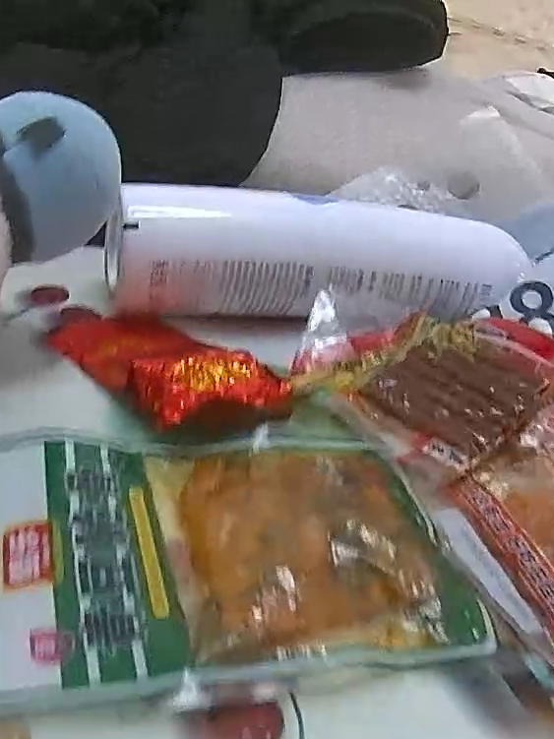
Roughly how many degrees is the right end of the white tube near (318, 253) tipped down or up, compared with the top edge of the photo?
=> 4° down
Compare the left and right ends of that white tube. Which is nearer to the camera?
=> the left end
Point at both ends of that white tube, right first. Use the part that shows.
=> (528, 277) and (105, 251)
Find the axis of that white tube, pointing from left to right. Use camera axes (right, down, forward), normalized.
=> [0.95, -0.01, 0.30]
